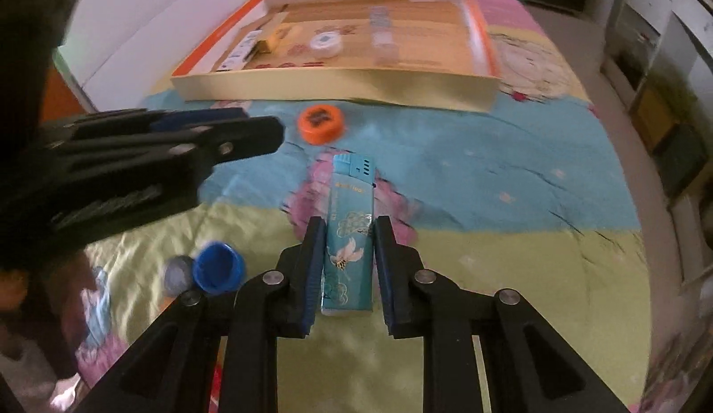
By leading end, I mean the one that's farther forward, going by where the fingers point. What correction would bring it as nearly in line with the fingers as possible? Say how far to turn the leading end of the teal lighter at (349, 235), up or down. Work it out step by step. Ends: upper (354, 153); lower (345, 315)
Axis, lower to upper (right, down, forward): [0.04, -0.91, 0.42]
Fingers: [-0.02, -0.44, 0.90]
Result: Turn it 40 deg down.
